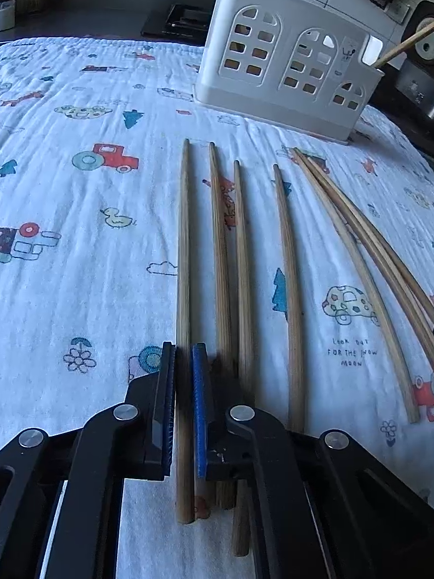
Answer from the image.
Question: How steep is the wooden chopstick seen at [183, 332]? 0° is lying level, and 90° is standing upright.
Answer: 0 degrees

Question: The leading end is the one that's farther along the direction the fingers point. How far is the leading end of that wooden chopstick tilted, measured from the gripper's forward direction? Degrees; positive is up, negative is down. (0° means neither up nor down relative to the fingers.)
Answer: 40

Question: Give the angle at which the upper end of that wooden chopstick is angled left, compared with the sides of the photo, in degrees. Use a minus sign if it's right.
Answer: 0

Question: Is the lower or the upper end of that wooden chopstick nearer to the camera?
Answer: Lower

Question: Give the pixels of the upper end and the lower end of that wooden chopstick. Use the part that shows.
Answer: [184, 138] and [183, 523]

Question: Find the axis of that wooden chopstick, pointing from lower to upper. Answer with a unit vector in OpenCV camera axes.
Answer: x=-0.06, y=-0.85, z=0.52

